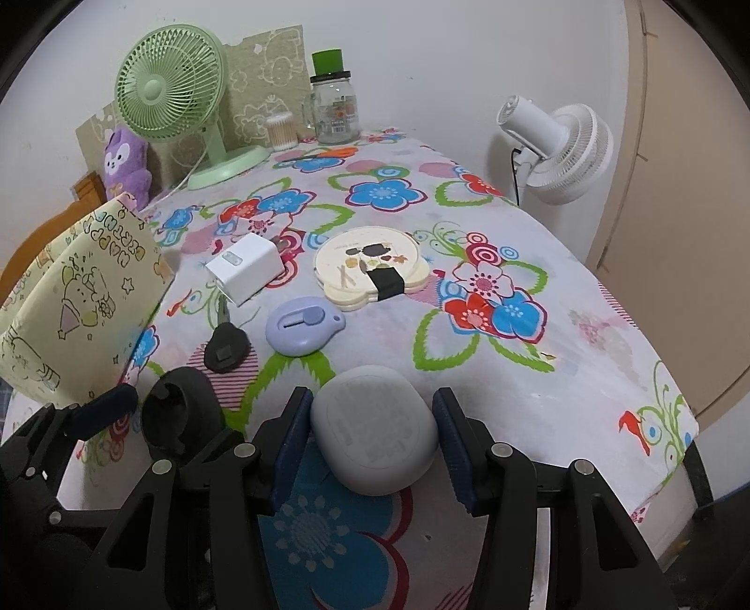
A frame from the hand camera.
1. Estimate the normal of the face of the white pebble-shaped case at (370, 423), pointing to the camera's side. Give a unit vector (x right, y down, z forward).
(-0.04, -0.67, -0.74)
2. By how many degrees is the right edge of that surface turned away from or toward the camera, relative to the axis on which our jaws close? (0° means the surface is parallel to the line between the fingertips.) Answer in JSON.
{"direction": "toward", "degrees": 3}
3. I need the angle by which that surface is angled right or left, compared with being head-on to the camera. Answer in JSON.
{"direction": "left", "degrees": 3}
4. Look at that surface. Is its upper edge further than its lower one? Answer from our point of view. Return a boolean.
true
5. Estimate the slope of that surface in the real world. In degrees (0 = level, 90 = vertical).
3 degrees
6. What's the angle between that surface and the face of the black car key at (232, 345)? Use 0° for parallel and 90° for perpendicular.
4 degrees
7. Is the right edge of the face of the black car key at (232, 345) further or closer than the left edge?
closer
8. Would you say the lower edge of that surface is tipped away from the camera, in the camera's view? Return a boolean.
false
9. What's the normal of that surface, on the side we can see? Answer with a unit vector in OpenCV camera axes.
(-0.11, -0.70, -0.71)
